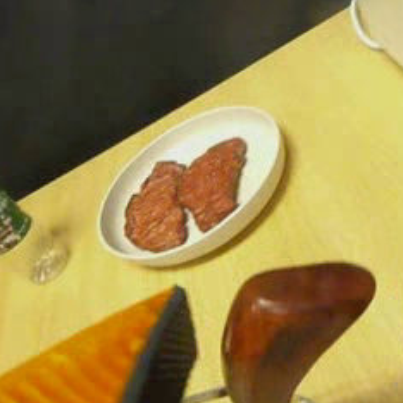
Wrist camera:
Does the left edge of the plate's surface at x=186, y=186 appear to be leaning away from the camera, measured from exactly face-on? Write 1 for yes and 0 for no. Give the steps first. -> Normal (right, down, forward): [-0.54, -0.63, -0.56]
Result: 1
